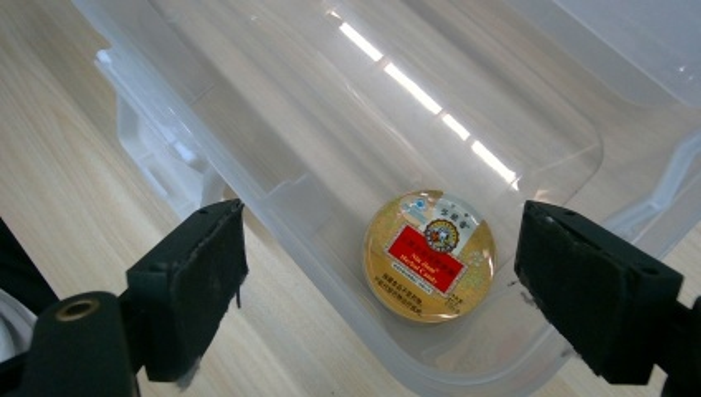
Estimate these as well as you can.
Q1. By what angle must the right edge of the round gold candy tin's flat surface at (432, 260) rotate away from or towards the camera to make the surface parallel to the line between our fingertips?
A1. turn it 3° away from the camera

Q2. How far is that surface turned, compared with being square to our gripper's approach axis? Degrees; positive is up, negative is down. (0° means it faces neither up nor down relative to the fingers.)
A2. 30

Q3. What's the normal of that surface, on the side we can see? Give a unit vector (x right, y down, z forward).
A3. [-0.04, -0.21, -0.98]

